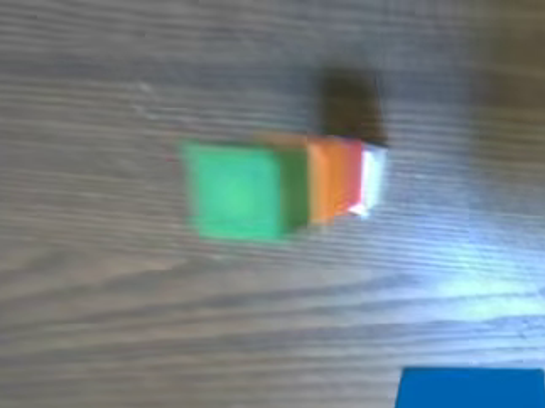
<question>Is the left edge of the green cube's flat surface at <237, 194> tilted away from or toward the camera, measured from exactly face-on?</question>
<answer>Away</answer>
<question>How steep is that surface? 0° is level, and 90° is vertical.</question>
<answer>4 degrees</answer>
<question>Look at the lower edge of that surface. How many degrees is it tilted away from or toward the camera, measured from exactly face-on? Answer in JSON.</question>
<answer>{"direction": "away", "degrees": 7}</answer>
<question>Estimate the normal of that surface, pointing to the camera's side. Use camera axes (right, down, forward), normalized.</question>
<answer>x=-0.37, y=0.12, z=-0.92</answer>
